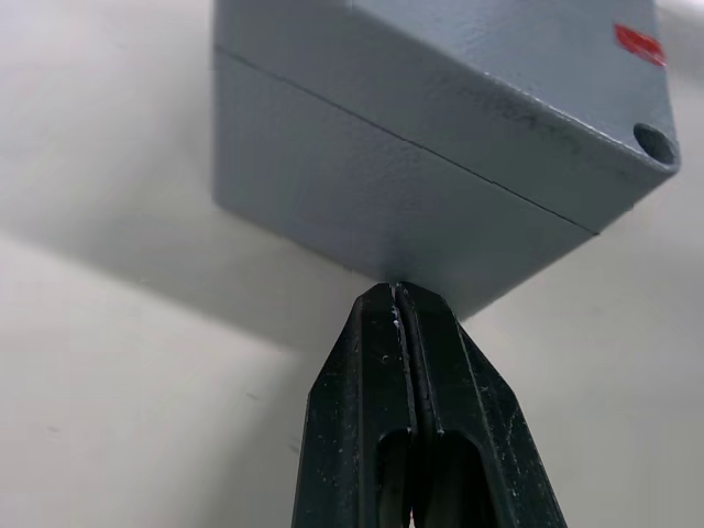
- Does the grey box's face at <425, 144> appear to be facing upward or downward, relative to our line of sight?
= Down.
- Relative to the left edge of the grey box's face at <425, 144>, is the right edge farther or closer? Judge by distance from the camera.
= Closer.
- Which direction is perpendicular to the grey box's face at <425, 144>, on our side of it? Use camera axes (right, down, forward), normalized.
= [-0.24, 0.76, -0.61]
